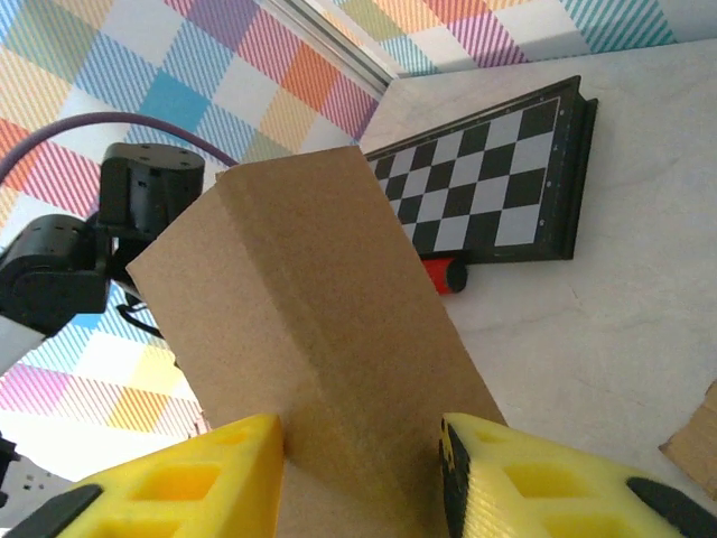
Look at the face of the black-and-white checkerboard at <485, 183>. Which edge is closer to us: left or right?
the right edge

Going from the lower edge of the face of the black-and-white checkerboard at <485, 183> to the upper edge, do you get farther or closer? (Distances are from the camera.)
farther

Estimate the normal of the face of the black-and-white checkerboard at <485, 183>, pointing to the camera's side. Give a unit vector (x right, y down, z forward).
[-0.74, -0.37, -0.57]

